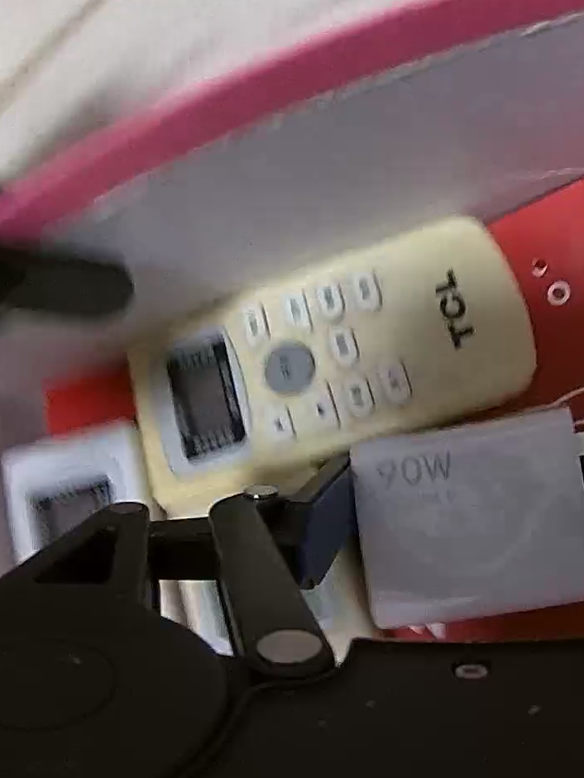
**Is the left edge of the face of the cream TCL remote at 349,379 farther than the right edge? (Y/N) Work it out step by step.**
Normal (right, down, forward): x=-0.31, y=-0.14, z=-0.94
Result: Y

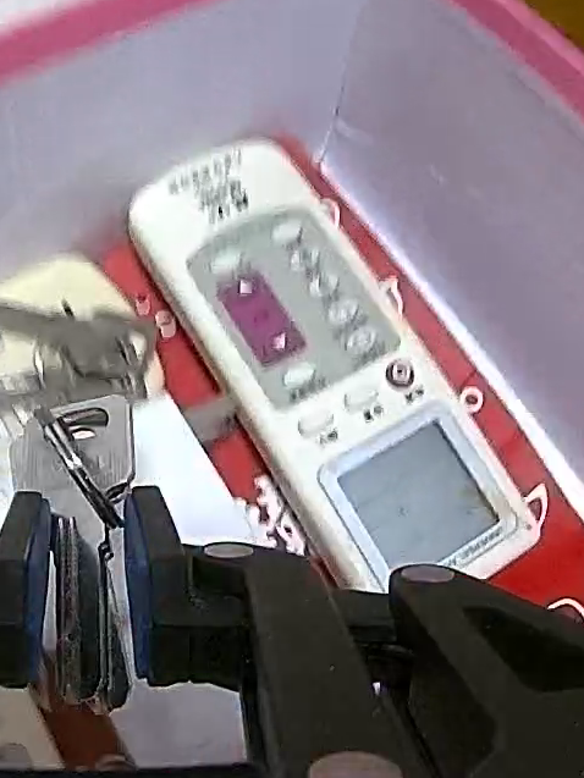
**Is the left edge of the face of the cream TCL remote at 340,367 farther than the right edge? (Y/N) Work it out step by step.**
Normal (right, down, forward): x=0.15, y=-0.37, z=-0.92
Result: N

